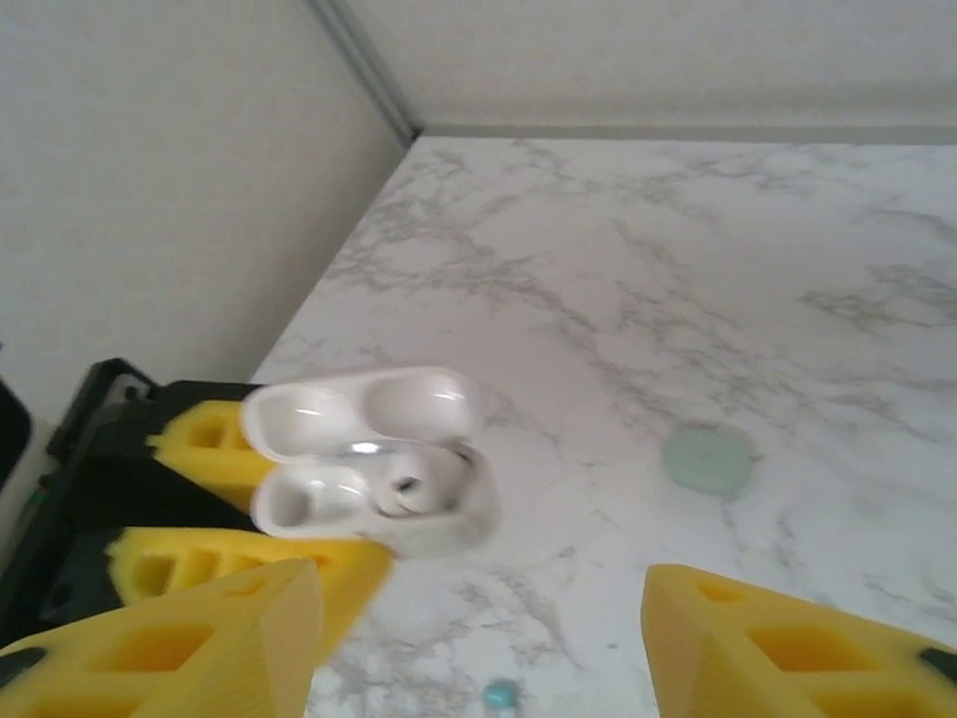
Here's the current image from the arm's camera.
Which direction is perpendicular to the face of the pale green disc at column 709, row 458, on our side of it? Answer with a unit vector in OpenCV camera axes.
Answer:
(-0.43, -0.50, -0.75)
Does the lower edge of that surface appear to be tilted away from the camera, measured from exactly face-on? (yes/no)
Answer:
no
